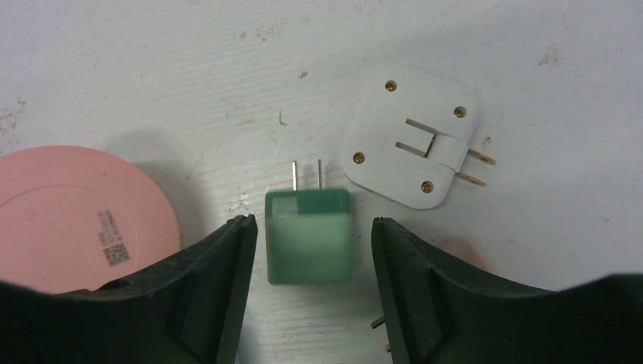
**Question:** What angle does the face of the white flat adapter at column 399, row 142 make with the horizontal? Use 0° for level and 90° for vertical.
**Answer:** 2°

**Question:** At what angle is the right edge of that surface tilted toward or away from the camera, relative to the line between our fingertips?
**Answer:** 9° toward

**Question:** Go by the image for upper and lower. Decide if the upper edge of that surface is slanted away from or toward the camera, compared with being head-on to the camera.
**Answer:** away

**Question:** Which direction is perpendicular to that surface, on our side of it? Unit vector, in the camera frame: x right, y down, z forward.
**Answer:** [-0.14, -0.11, -0.98]

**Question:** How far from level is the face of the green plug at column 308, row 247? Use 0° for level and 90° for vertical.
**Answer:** 6°

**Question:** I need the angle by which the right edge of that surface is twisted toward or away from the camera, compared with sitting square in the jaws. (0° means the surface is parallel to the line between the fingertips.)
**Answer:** 6° toward

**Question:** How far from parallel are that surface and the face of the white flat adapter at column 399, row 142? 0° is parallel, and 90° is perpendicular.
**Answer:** 8°

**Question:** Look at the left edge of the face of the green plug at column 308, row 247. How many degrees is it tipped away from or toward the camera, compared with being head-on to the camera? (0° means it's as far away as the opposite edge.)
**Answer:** 7° away

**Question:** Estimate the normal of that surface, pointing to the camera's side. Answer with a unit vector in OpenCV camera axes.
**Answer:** [-0.09, 0.01, -1.00]

